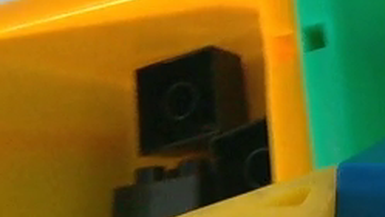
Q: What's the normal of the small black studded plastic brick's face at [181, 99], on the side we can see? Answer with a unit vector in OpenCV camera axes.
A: (-0.55, -0.06, -0.83)
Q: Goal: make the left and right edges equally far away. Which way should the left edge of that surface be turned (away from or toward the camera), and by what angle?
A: turn it 35 deg toward the camera
